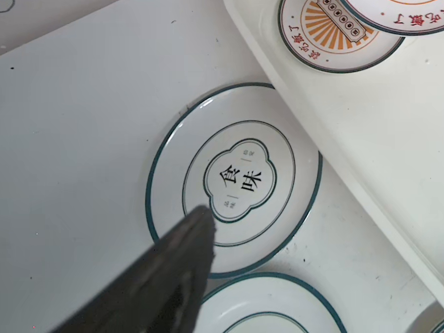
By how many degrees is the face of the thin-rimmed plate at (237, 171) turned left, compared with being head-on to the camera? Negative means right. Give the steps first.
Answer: Normal (right, down, forward): x=-0.39, y=-0.21, z=-0.89
Result: 22
